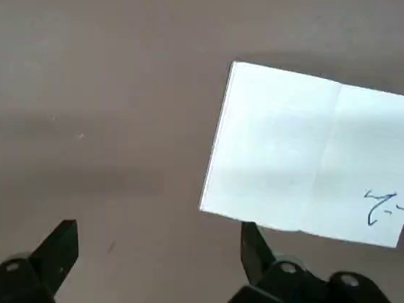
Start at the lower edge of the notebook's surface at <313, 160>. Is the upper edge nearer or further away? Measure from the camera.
nearer
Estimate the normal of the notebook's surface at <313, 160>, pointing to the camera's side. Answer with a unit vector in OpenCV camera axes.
[0.06, 0.25, -0.97]
